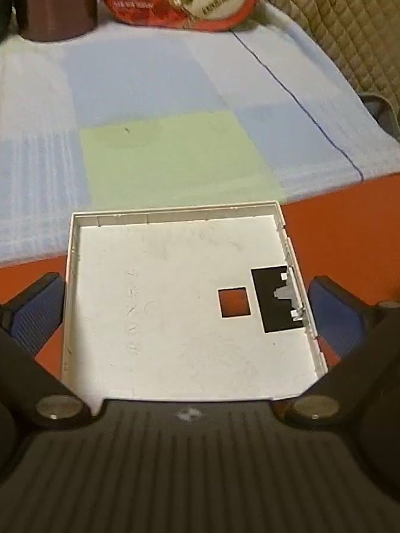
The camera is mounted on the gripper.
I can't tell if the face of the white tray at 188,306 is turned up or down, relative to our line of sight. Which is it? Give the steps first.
Normal (right, down, forward): x=0.02, y=-0.52, z=-0.85
Result: Up
